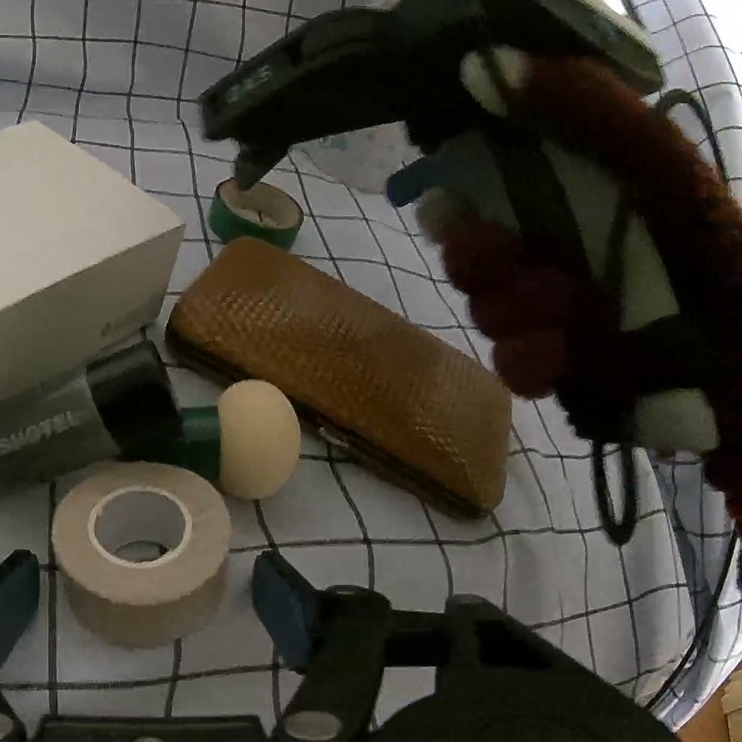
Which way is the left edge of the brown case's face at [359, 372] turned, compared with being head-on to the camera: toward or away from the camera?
Toward the camera

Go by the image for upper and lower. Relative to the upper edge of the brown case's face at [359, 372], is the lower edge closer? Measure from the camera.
Yep

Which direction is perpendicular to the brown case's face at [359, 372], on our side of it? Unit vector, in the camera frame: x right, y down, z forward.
(0.45, -0.61, -0.65)

